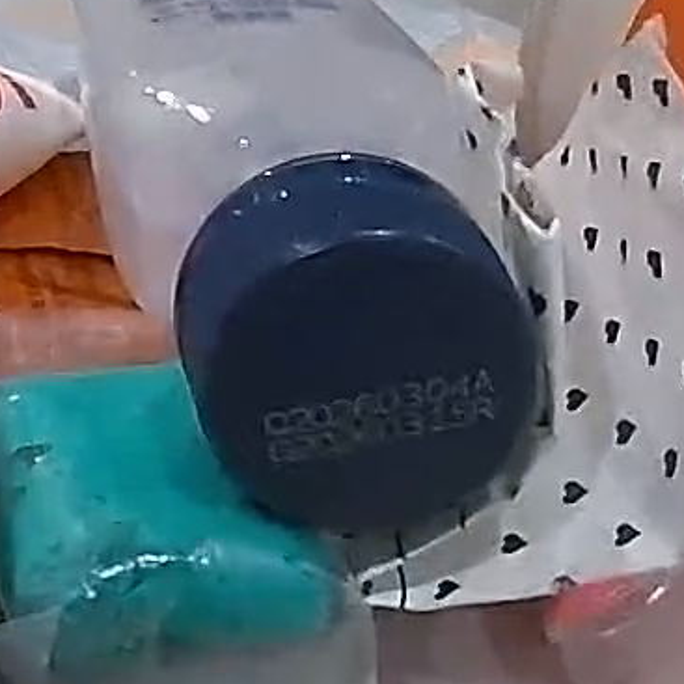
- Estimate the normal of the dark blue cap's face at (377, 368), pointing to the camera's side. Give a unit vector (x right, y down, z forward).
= (0.26, 0.46, -0.85)
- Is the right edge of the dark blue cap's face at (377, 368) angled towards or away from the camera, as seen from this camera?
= away
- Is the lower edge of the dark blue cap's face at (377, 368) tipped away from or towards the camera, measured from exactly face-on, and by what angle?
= 30° away
